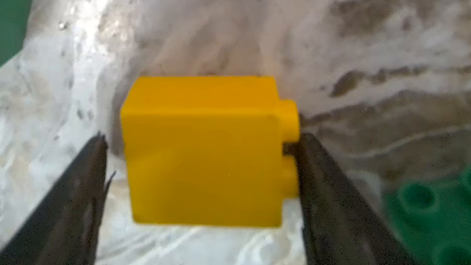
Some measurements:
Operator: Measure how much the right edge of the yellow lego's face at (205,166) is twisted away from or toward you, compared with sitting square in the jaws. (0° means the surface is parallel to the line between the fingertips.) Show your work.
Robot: Normal (right, down, forward): x=0.00, y=0.60, z=-0.80
Line between the fingertips: x=1.00, y=-0.03, z=0.10
Result: 5° toward
